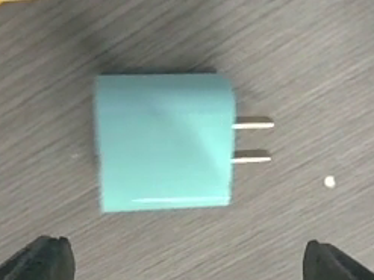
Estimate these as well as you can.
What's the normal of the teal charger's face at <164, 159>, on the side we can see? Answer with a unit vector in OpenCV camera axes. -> x=0.13, y=0.43, z=-0.90
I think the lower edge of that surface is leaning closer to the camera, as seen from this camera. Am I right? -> No.
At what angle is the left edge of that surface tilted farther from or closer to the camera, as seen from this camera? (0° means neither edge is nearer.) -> 6 degrees closer.
